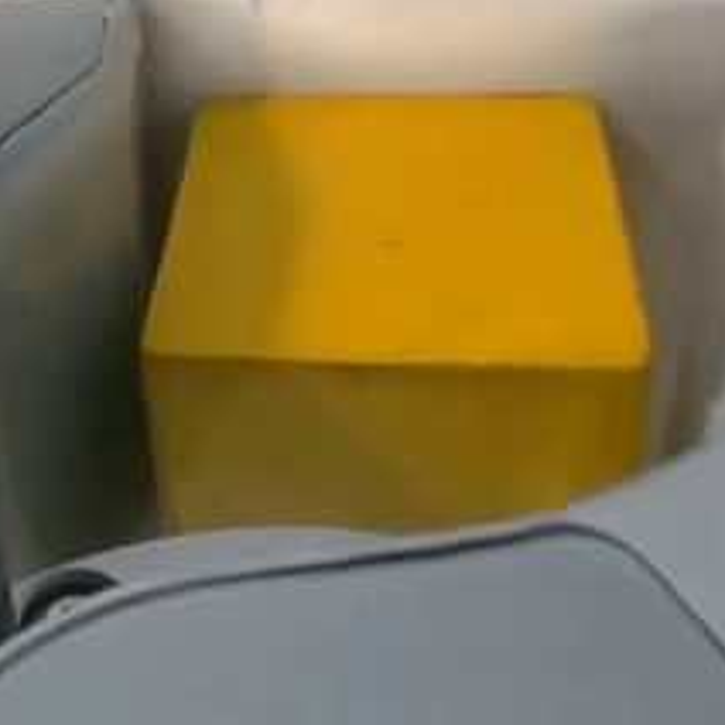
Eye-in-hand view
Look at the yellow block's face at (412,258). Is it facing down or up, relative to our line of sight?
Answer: up
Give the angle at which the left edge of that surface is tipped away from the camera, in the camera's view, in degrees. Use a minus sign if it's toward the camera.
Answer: -2
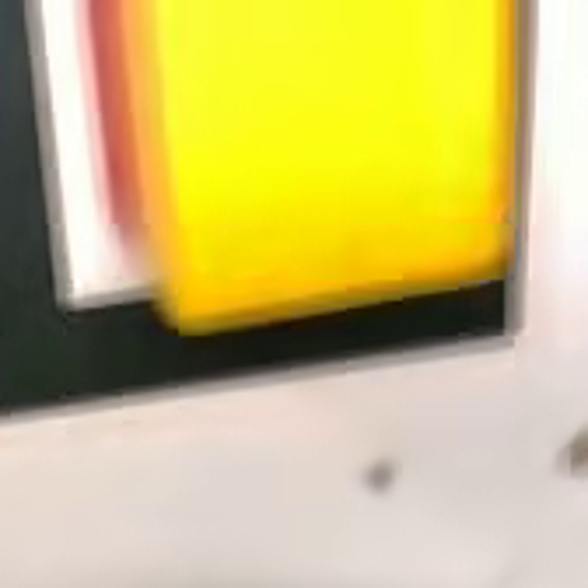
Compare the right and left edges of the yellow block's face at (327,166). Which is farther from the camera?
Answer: the right edge
